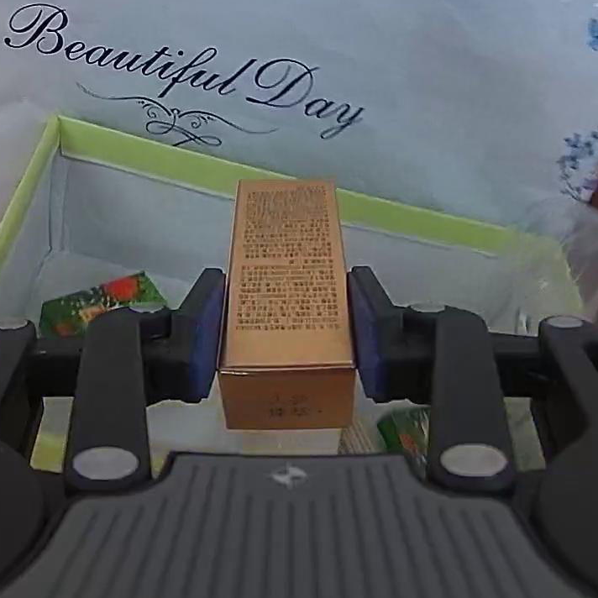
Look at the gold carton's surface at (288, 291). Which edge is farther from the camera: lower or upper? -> The upper edge.
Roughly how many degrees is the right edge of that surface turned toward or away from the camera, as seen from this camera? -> 2 deg toward the camera.
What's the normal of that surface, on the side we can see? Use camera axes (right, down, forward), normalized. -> x=-0.01, y=-0.67, z=-0.74
